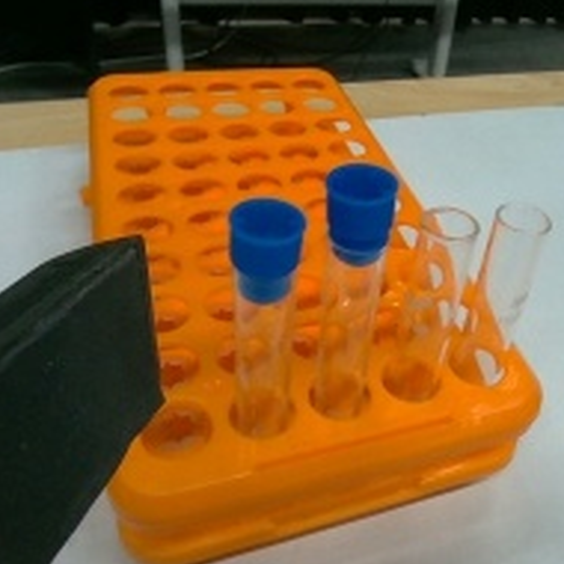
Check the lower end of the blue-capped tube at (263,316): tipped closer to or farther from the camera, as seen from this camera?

farther

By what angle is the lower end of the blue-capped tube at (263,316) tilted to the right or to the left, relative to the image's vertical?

0 degrees

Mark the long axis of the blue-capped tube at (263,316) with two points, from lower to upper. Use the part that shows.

(263,437) and (263,199)

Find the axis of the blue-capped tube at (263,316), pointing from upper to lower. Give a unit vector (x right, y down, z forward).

[-0.02, 0.67, 0.74]

